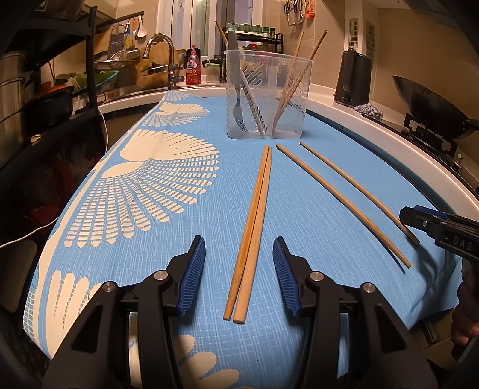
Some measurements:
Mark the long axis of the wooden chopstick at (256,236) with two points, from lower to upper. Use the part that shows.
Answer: (238,323) and (270,147)
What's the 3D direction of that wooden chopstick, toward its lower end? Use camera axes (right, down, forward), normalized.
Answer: x=-0.20, y=0.58, z=-0.79
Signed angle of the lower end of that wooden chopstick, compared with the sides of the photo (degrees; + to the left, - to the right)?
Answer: 11
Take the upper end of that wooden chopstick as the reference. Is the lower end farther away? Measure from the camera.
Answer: No
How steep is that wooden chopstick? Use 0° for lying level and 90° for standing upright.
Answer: 0°
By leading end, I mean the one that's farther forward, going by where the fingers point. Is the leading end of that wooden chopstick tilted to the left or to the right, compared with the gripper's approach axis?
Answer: To the right
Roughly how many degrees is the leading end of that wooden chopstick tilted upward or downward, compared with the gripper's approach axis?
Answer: Upward by 21°
